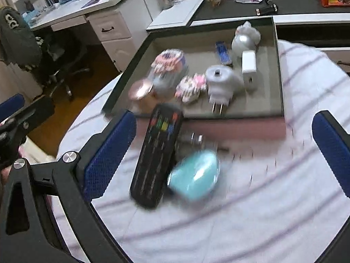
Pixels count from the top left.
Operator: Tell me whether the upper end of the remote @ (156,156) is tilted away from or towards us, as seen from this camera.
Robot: towards
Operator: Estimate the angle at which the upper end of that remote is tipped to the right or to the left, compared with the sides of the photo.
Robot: right by 17°
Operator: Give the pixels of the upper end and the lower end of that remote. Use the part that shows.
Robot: (172,105) and (141,207)
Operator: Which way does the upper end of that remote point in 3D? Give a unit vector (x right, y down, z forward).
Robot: [0.31, -0.95, -0.08]
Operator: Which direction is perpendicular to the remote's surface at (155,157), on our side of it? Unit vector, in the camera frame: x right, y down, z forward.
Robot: [-0.48, -0.09, -0.87]
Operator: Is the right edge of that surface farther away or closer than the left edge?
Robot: closer
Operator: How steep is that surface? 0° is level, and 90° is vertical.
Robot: 26°
